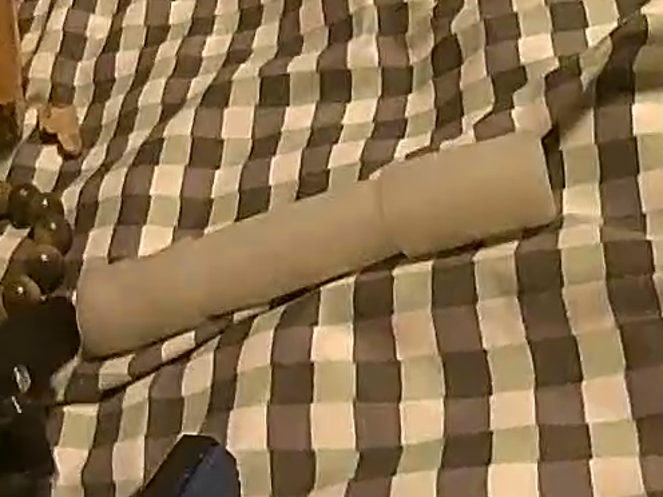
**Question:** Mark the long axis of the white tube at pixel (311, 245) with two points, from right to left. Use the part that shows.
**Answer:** (550, 166) and (75, 327)

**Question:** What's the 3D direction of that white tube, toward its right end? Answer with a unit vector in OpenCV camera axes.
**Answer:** [0.92, -0.31, -0.24]

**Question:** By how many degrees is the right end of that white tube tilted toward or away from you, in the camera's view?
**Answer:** toward me by 17°

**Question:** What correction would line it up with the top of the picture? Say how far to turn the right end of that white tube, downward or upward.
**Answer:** turn it downward by 19°

